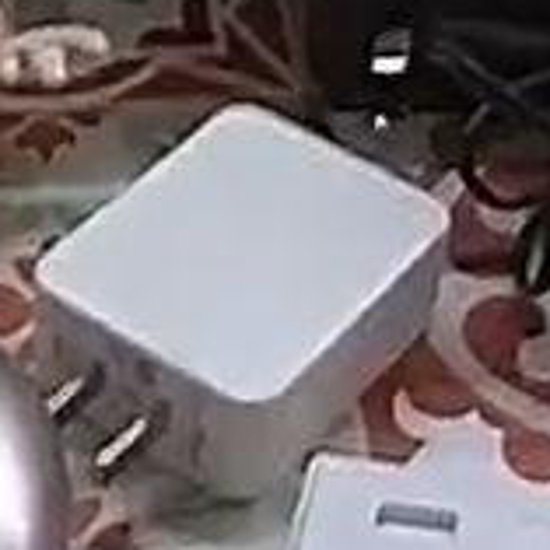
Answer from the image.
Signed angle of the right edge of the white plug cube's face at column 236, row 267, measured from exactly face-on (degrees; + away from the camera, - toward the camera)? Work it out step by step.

Normal (right, down, forward): x=0.08, y=-0.69, z=-0.72
Result: 5

